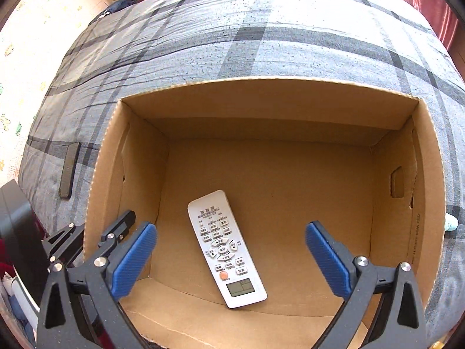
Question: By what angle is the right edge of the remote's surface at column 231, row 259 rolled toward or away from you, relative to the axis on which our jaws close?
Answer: 13° toward.

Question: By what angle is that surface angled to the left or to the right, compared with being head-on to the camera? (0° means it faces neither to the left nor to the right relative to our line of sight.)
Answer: 14° left.

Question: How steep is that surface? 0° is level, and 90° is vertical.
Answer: 5°.

